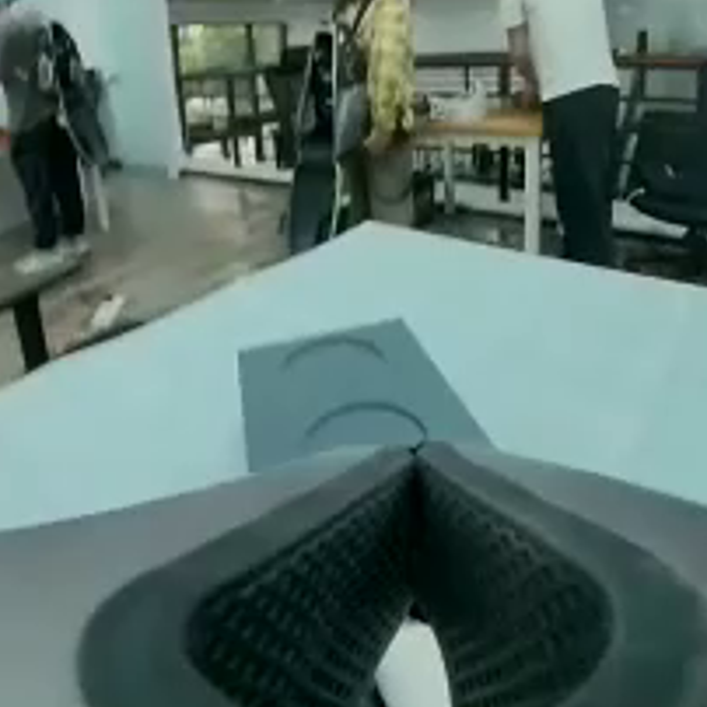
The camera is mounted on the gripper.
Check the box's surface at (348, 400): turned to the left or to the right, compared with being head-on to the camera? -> Left.
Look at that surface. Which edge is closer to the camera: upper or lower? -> Lower.
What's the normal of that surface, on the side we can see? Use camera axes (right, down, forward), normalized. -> x=-0.14, y=-0.82, z=-0.55
